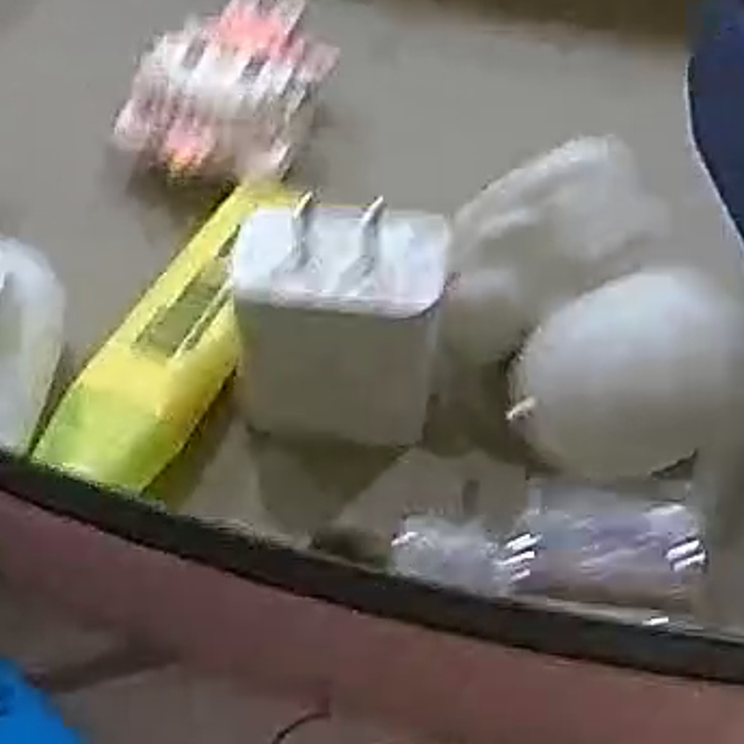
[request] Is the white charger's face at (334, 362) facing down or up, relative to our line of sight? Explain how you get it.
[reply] Normal (right, down, forward): [-0.13, 0.80, -0.59]
Result: Down
